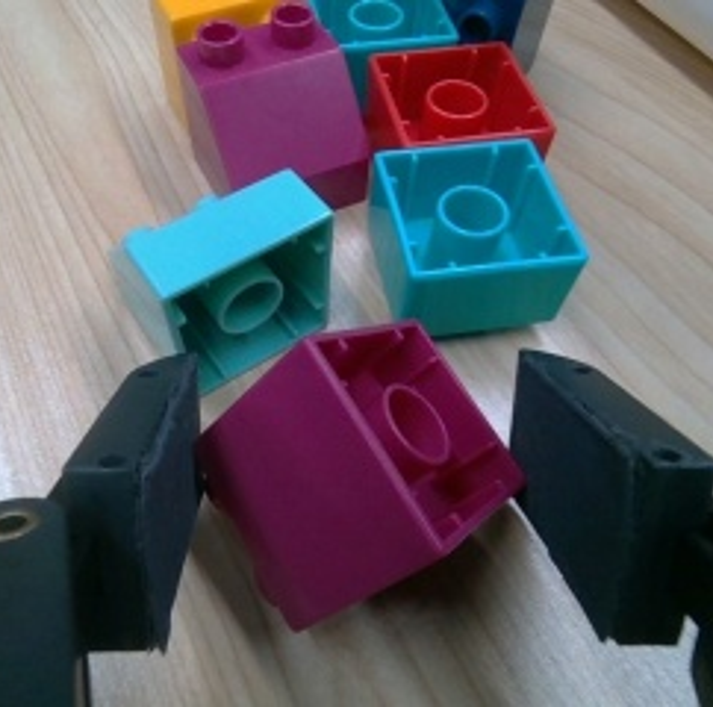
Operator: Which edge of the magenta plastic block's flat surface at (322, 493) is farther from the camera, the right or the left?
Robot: The left edge
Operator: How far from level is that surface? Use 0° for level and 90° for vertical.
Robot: 53 degrees
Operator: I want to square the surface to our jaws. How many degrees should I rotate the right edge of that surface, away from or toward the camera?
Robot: Turn it 41 degrees away from the camera
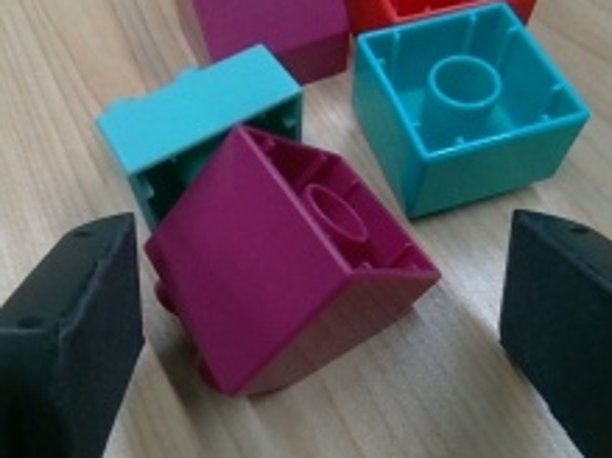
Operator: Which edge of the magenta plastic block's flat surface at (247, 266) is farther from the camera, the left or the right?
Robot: The left edge
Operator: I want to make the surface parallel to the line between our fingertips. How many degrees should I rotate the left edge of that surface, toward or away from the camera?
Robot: Turn it 37 degrees toward the camera
